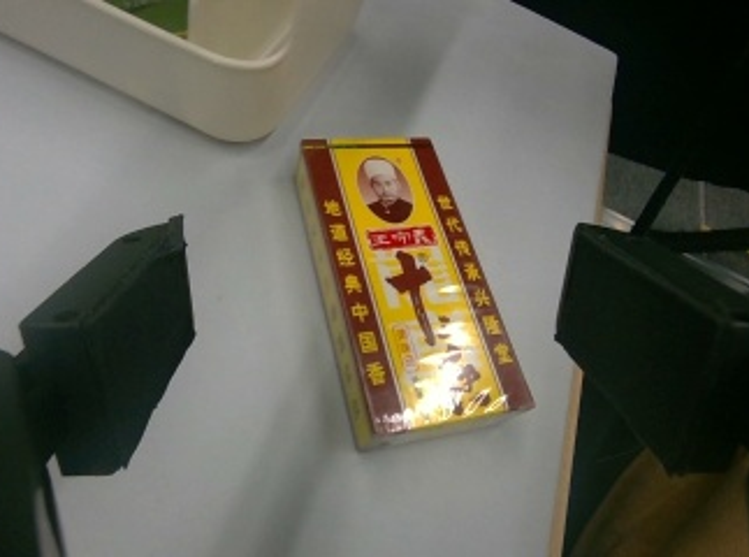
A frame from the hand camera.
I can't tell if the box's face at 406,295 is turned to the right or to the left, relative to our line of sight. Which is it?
To the right
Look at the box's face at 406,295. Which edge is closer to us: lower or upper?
The lower edge
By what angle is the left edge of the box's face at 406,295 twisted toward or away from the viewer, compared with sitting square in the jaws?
Toward the viewer by 13 degrees
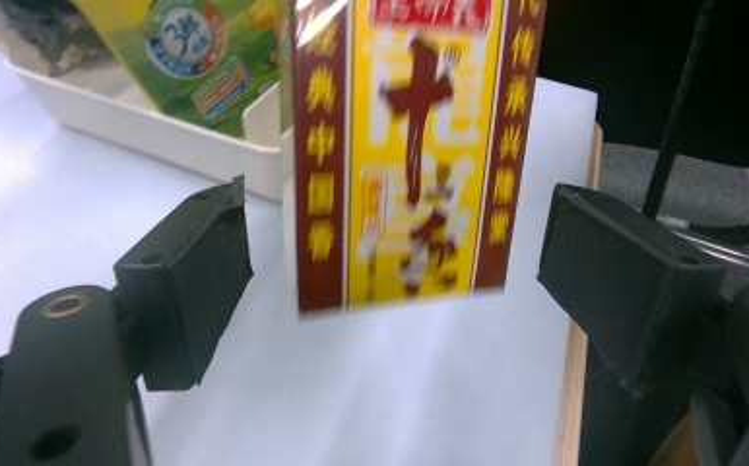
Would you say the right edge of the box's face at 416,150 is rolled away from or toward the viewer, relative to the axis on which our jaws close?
Away from the viewer
